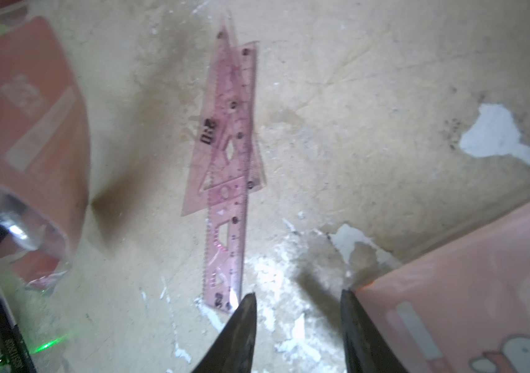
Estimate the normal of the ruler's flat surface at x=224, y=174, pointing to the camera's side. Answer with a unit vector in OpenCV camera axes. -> x=-0.53, y=-0.04, z=-0.85
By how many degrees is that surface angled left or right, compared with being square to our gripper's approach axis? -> 26° left
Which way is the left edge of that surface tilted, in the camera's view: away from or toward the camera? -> Away
